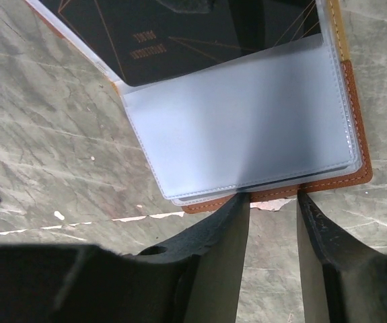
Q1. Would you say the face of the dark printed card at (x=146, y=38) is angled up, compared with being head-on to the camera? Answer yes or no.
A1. no

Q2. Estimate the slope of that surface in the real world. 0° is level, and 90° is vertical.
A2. 27 degrees

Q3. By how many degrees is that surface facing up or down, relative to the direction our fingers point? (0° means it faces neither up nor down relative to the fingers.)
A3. 6 degrees down

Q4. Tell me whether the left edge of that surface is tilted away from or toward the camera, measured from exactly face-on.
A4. away from the camera

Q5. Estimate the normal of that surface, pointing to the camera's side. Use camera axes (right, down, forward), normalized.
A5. (-0.19, 0.83, -0.52)

